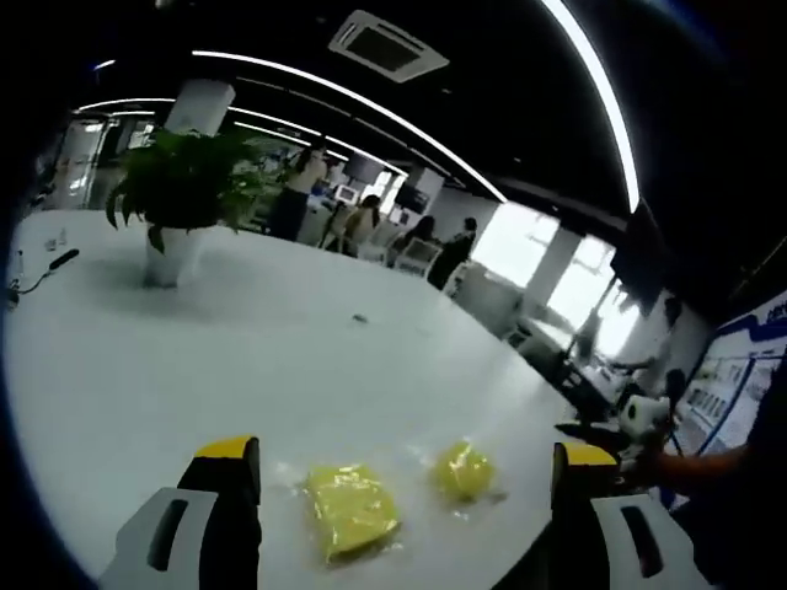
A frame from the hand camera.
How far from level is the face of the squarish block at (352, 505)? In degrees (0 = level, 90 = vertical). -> 2 degrees
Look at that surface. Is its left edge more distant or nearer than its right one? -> Nearer
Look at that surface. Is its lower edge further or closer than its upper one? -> Closer
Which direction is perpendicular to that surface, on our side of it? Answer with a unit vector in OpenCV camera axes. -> x=0.43, y=-0.85, z=-0.31
